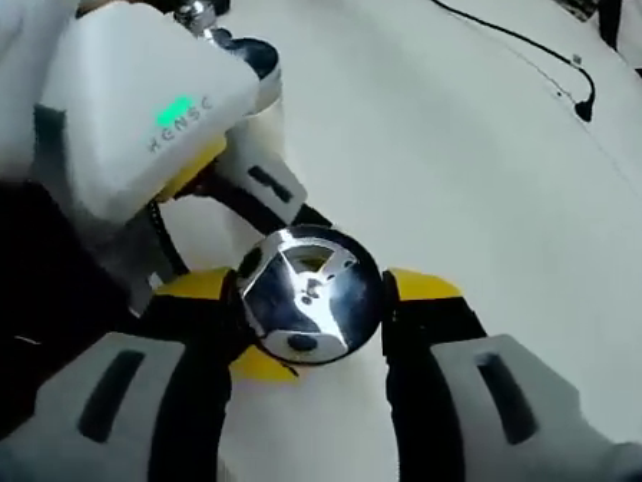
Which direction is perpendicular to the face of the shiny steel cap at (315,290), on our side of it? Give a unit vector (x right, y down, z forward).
(0.14, -0.38, -0.91)
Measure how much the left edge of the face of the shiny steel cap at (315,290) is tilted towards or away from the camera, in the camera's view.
8° towards
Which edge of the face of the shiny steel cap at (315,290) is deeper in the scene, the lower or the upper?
upper
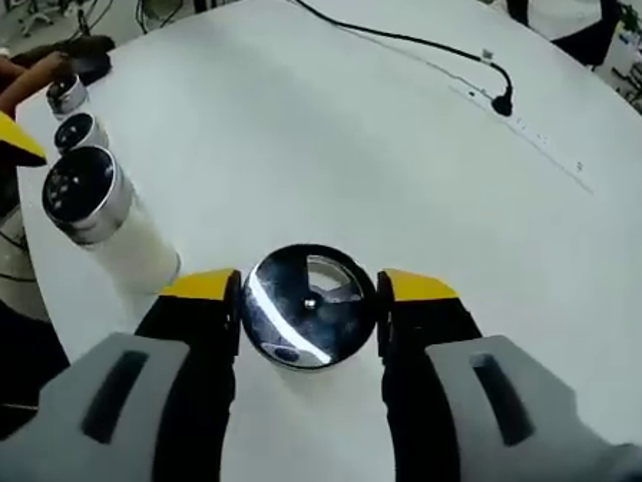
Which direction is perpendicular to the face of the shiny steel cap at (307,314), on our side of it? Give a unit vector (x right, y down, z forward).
(0.12, -0.54, -0.83)
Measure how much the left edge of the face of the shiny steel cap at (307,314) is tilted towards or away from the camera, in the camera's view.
5° towards
